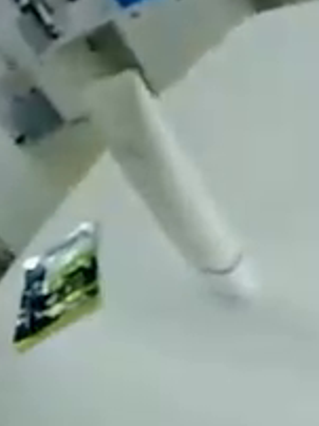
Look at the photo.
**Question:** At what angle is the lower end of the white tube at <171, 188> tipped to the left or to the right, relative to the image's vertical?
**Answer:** 34 deg to the right.

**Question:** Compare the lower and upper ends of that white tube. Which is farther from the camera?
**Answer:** The lower end.

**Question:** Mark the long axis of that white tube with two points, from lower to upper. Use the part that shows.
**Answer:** <244, 297> and <97, 80>

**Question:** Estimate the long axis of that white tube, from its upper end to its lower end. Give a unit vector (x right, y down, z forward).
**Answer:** [0.52, 0.73, 0.45]

